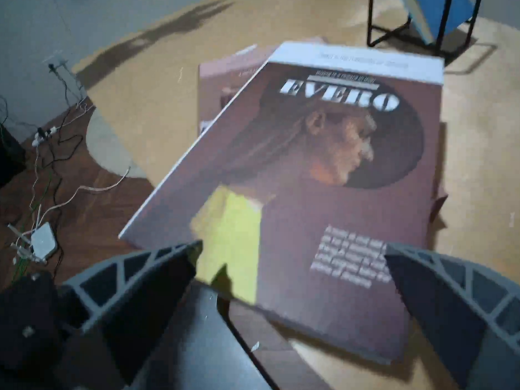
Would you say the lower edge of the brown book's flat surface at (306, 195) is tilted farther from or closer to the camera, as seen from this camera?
closer to the camera
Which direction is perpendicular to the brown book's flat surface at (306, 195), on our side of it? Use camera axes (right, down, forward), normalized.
(-0.22, -0.54, -0.81)
